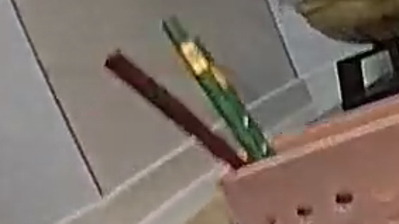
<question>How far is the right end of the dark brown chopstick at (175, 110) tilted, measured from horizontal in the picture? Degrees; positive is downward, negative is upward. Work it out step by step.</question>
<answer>Ends: right (242, 166); left (108, 56)
Result: 40</answer>
